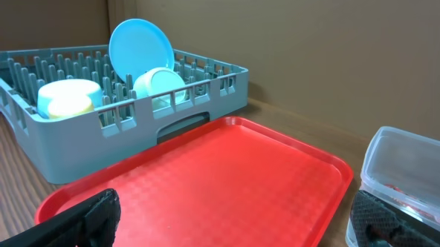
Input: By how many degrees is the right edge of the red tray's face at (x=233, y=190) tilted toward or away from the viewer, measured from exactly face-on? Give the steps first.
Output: Normal (right, down, forward): x=0.06, y=-0.89, z=-0.46
Result: Away from the viewer by 7°
